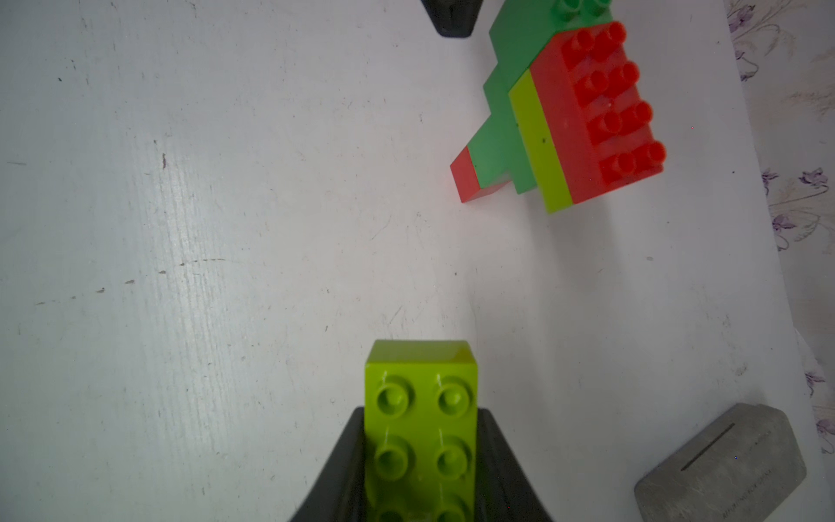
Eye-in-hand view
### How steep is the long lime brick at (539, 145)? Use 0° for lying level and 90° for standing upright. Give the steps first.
Ends: upper (516, 77); lower (560, 209)
Axis, lower to upper (right, down, forward): [-0.31, -0.95, 0.05]
Up: [0.22, -0.08, -0.97]
Result: 3 deg

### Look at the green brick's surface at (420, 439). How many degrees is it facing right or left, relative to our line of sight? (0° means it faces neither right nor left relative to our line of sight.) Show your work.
Normal (right, down, forward): [0.02, 0.01, -1.00]
Result: 2 deg right

